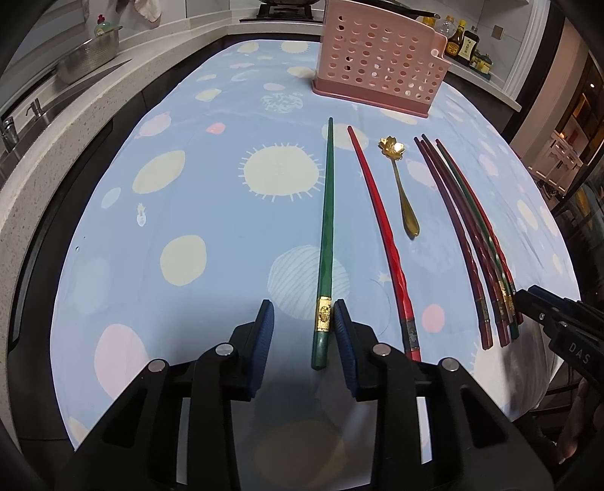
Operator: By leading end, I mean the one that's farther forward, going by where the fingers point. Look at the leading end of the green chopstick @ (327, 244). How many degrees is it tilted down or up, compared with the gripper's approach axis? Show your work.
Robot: Ends: upper (330, 117); lower (318, 370)
Axis, lower to upper (right, down, forward): (0.10, -0.85, 0.52)
Fingers: (-0.01, -0.27, 0.96)
Result: up by 43°
